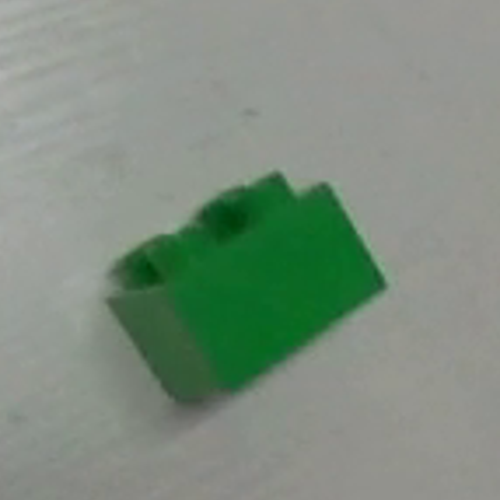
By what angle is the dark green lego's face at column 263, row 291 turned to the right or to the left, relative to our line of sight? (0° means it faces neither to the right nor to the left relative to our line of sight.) Right by 20°
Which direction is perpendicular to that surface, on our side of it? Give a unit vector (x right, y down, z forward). x=0.34, y=-0.12, z=-0.93
